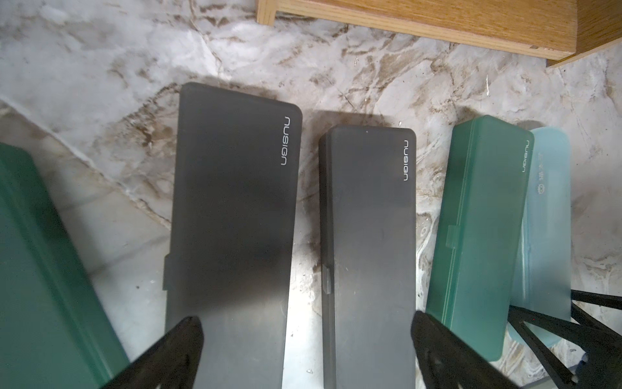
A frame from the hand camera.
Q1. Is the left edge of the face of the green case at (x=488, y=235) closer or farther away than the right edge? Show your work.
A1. Normal (right, down, forward): (0.29, 0.01, -0.96)
Result: closer

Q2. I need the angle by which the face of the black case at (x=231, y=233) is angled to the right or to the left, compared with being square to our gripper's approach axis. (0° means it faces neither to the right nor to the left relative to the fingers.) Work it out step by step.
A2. Normal (right, down, forward): (0.31, 0.02, -0.95)
Fingers: (-0.02, -0.42, 0.91)
Result: 19 degrees right

